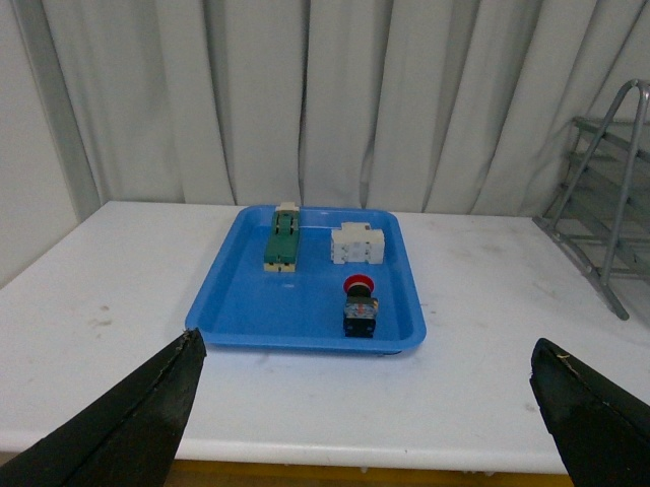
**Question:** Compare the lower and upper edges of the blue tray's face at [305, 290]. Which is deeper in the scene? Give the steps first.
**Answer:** Normal (right, down, forward): (0.03, -0.86, -0.51)
Result: Upper

